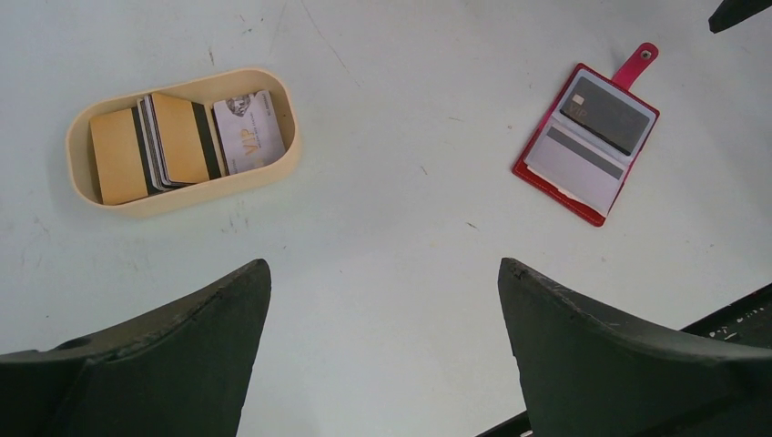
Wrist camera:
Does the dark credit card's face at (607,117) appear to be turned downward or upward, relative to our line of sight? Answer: upward
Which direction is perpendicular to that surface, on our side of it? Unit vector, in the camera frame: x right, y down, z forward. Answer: x=0.06, y=-0.23, z=-0.97
